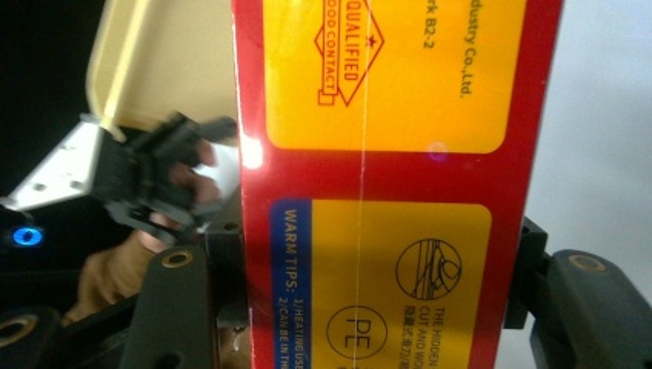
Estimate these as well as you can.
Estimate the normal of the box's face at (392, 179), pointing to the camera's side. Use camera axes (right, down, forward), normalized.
x=-0.04, y=0.27, z=-0.96
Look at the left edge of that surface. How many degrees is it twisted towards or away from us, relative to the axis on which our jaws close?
3 degrees away
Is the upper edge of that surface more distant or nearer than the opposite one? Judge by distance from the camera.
nearer
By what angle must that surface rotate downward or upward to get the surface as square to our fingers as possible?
turn it 2 degrees down
